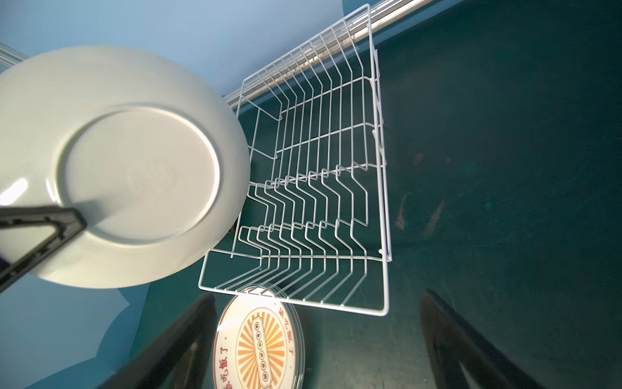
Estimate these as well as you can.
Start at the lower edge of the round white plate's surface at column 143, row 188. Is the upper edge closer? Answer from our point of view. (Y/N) Y
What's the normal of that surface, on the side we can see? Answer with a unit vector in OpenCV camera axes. x=0.62, y=0.20, z=-0.76
